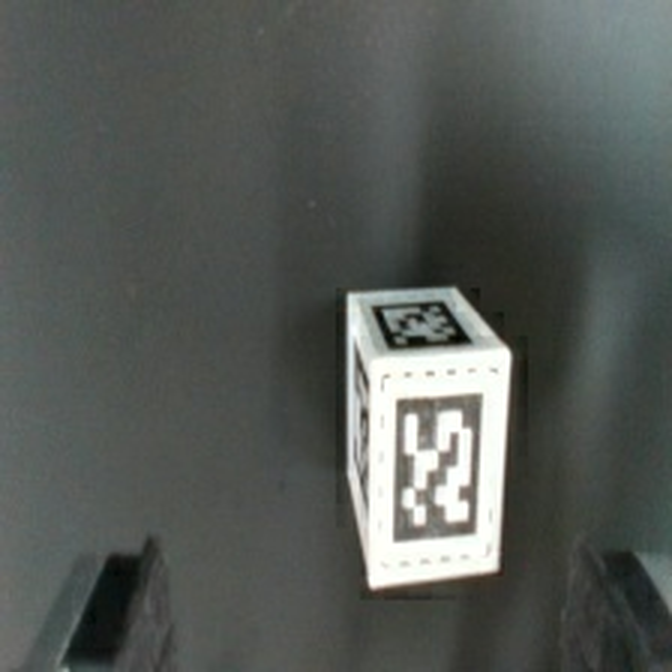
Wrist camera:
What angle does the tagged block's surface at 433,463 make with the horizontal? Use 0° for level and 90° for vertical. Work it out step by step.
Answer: Normal (right, down, forward): (0.12, 0.31, -0.94)
Up: (0.12, 0.31, -0.94)
Result: 0°.
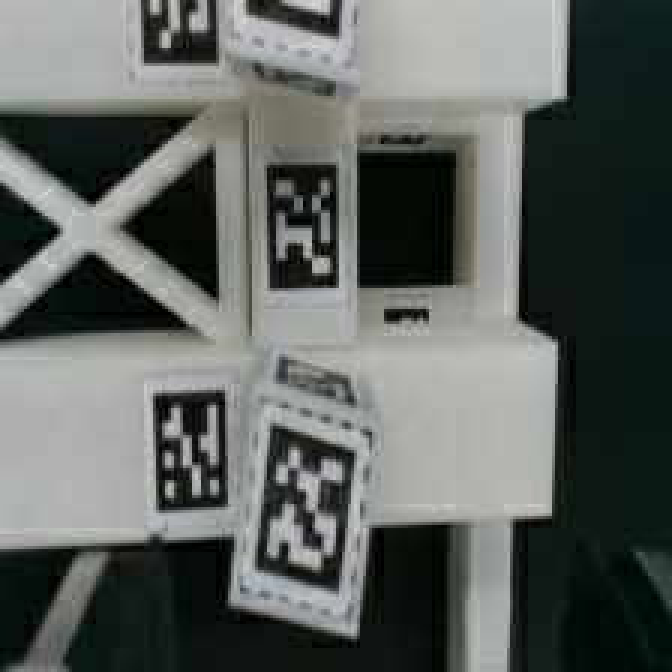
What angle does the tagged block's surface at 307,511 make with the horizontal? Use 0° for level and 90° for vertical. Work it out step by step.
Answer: Normal (right, down, forward): (0.06, 0.08, -0.99)
Up: (0.06, 0.14, -0.99)
Result: 3°.
